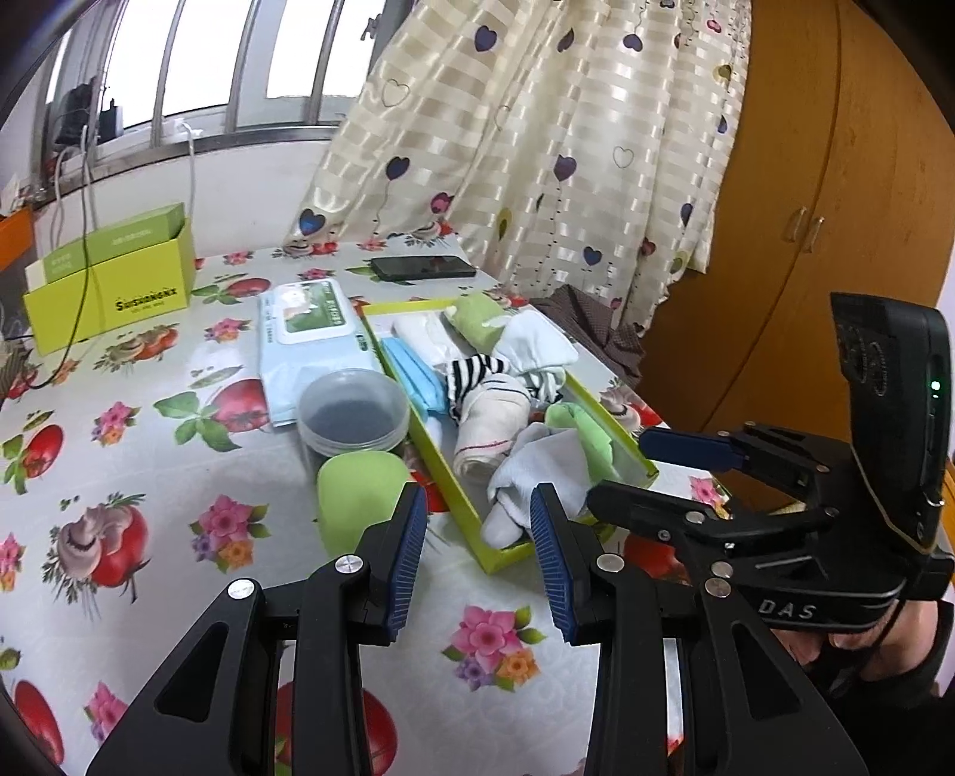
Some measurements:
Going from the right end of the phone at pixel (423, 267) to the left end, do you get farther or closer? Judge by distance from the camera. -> closer
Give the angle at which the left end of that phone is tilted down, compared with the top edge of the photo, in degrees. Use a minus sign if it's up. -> 3
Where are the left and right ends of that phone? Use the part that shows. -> (370, 271) and (476, 266)
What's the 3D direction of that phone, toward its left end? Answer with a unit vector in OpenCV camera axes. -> [-0.82, 0.19, -0.53]
